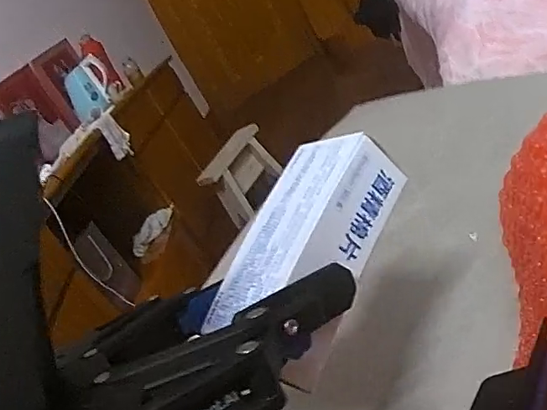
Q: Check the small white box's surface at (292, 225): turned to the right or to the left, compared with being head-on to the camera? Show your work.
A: Normal (right, down, forward): (-0.70, -0.58, -0.41)
Result: left
